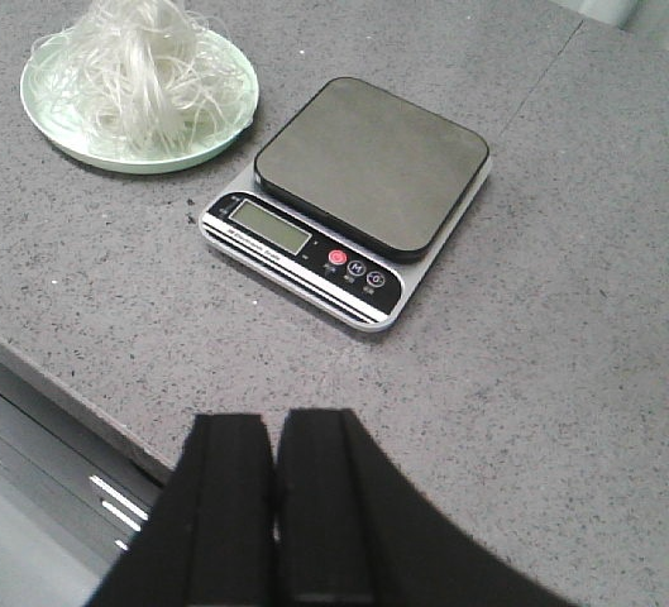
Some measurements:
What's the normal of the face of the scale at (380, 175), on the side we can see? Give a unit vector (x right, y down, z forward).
x=0.19, y=-0.55, z=-0.82
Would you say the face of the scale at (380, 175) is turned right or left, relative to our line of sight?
right
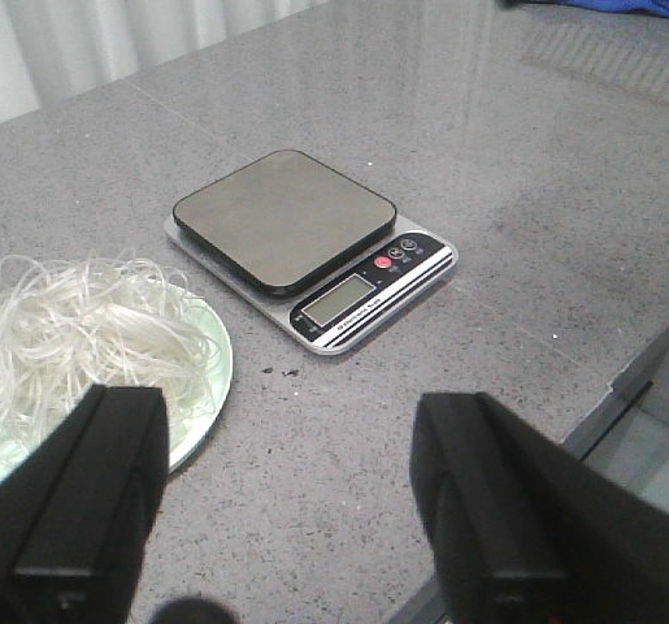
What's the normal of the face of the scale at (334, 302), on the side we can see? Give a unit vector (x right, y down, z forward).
x=0.08, y=-0.64, z=-0.76
